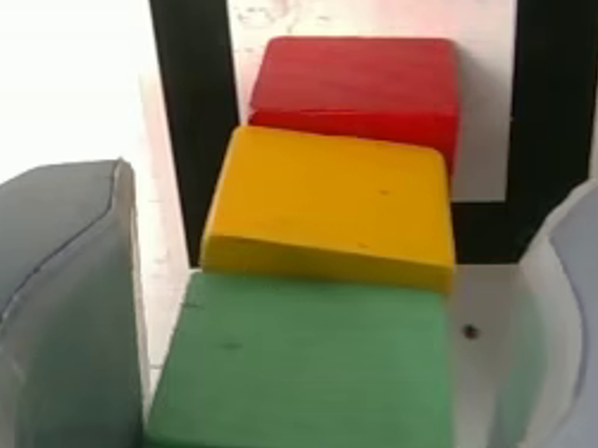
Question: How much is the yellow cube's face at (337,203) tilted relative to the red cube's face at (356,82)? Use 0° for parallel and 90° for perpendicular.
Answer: 3 degrees.

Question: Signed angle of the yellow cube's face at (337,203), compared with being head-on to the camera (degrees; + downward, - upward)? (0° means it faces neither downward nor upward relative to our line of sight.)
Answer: -59

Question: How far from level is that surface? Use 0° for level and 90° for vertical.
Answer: 89 degrees.

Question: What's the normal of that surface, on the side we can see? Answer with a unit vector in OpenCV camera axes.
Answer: [0.08, -0.84, -0.53]

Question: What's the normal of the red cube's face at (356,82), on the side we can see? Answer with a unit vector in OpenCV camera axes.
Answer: [0.02, -0.85, -0.52]

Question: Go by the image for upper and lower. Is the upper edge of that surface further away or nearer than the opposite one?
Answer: Further away.

